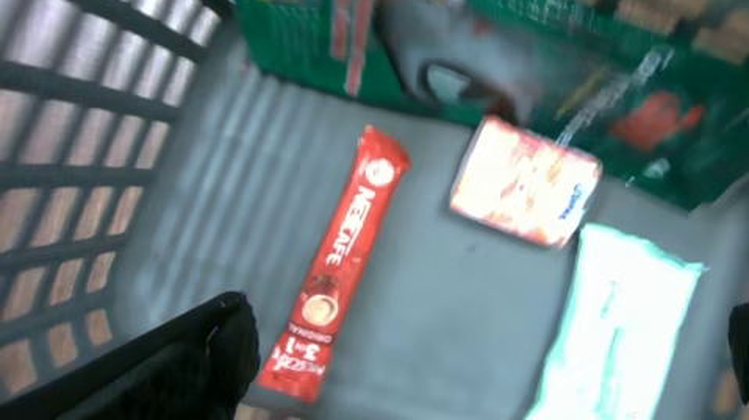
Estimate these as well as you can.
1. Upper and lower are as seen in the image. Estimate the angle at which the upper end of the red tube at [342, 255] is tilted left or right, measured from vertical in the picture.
22° right.
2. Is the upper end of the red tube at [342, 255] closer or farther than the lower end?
Closer.
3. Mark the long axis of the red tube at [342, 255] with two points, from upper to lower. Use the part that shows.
[390, 134] and [286, 395]
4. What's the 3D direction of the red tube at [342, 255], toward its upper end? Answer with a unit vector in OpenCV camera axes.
(0.35, -0.93, -0.11)
